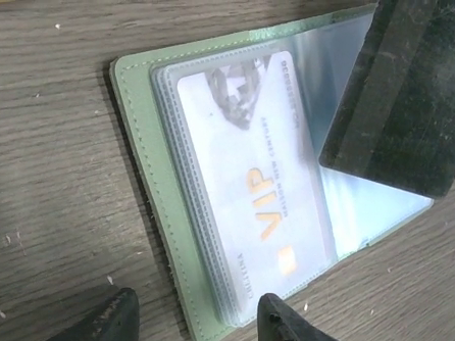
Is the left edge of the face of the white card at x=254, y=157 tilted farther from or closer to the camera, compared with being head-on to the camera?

Closer

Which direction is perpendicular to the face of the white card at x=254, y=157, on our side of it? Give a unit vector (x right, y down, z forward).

(0.61, -0.03, -0.79)

